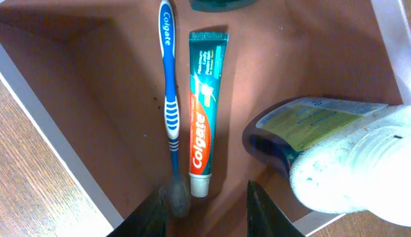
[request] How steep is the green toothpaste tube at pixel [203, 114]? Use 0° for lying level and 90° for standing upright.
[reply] 7°.
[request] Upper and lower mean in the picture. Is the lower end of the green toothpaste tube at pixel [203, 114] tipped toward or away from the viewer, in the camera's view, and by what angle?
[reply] Away by 2°.
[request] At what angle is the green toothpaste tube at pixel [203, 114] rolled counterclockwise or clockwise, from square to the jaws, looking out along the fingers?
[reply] CW by 2°.
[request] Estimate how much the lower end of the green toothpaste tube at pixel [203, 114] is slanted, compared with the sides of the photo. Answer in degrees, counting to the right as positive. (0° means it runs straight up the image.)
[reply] -3
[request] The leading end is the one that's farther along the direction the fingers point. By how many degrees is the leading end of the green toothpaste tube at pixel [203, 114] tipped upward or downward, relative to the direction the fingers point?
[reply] Up by 68°.
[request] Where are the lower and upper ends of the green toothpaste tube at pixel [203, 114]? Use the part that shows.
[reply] [199, 197] and [207, 31]
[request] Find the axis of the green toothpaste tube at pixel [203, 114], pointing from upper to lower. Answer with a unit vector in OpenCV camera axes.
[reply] (-0.05, 1.00, 0.04)
